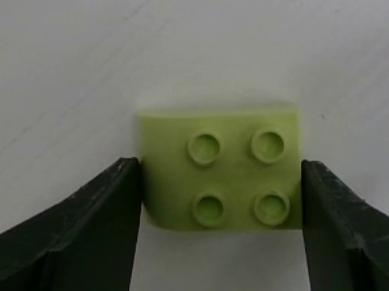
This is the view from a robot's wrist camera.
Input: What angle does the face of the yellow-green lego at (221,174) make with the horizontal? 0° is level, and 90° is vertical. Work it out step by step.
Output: Normal (right, down, forward): [-0.17, 0.13, -0.98]
Up: [-0.16, 0.19, -0.97]
Result: 3°.
